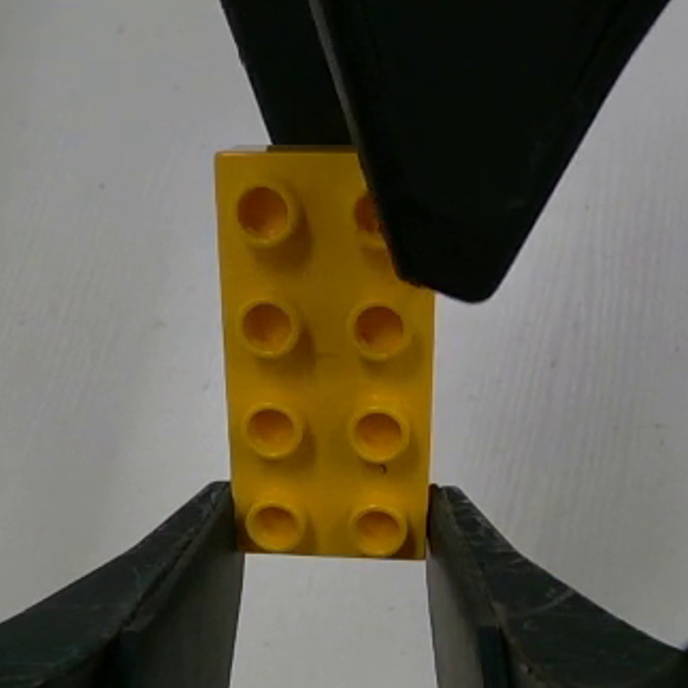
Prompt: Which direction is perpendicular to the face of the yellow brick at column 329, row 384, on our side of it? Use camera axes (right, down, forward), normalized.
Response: x=-0.08, y=0.27, z=-0.96

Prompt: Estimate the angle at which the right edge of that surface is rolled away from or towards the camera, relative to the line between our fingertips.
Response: towards by 3 degrees

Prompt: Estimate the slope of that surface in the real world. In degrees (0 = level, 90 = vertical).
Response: 33 degrees

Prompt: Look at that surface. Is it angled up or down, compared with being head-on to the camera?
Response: down

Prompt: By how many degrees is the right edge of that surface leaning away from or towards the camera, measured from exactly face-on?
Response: towards by 6 degrees

